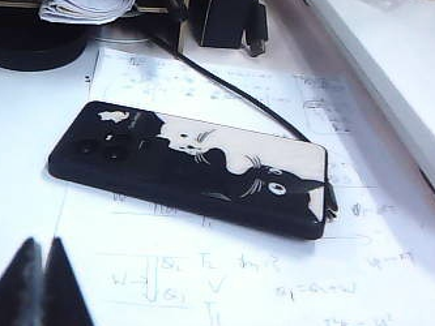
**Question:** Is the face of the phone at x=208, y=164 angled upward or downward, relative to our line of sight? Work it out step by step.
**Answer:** Normal (right, down, forward): x=0.11, y=-0.79, z=-0.60
Result: Upward

